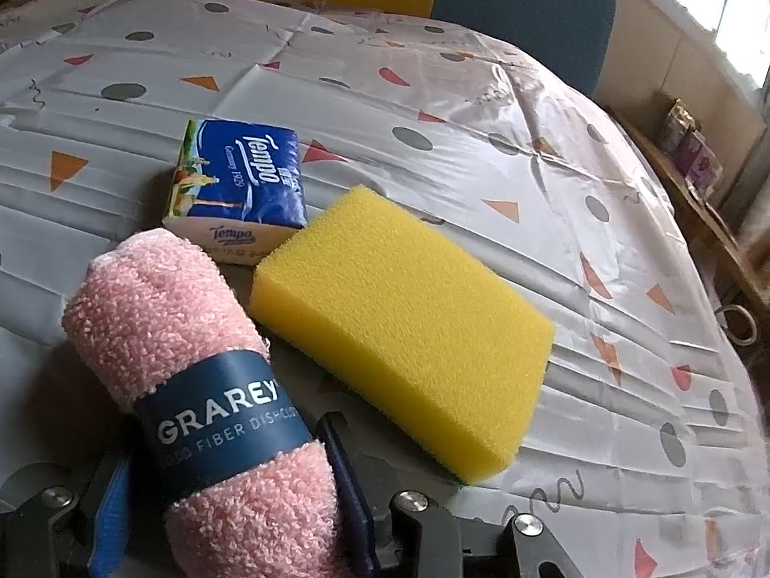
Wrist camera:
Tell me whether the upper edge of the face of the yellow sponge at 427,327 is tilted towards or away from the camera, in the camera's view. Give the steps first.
Normal (right, down, forward): [0.35, -0.60, -0.72]
Result: Away from the camera
